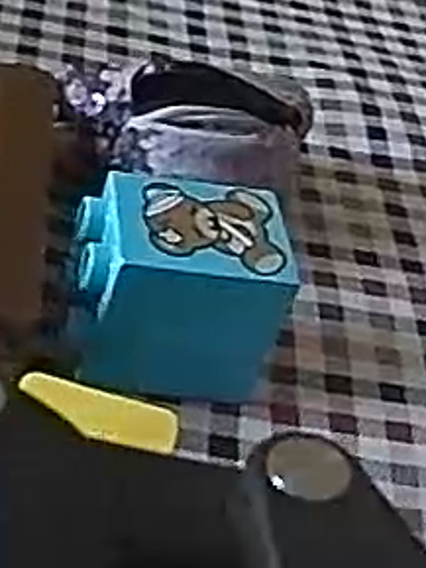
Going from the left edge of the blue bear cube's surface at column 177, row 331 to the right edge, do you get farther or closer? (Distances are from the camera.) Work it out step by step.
Normal (right, down, forward): (0.17, 0.58, -0.80)
Result: farther
